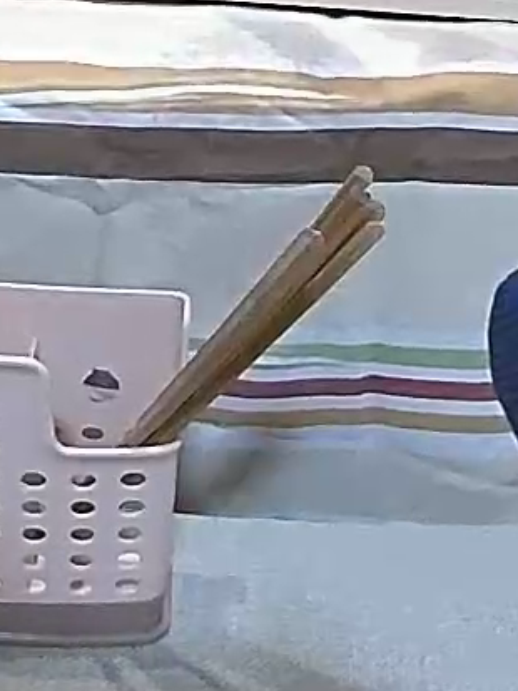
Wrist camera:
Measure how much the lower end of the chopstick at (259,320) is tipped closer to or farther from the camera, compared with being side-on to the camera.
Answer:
farther by 39°
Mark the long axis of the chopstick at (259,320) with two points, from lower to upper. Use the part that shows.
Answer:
(130,449) and (384,185)
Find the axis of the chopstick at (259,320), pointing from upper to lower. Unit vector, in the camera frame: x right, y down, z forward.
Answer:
x=-0.55, y=0.56, z=0.63
